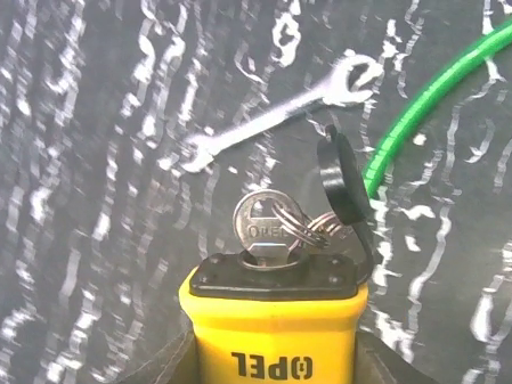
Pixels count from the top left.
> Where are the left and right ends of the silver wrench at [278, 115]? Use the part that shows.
[179, 160] and [381, 68]
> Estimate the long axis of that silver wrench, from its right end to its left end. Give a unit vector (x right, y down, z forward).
(-0.80, 0.30, 0.52)
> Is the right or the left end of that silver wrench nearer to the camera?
right
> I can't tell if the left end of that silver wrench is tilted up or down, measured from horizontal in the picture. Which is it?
down
